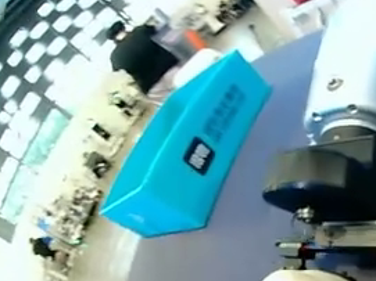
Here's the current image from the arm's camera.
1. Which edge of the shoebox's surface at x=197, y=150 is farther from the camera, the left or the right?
The right edge.
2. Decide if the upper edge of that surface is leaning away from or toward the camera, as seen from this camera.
Away from the camera.
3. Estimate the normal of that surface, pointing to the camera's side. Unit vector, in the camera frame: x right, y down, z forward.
[0.51, -0.26, -0.82]
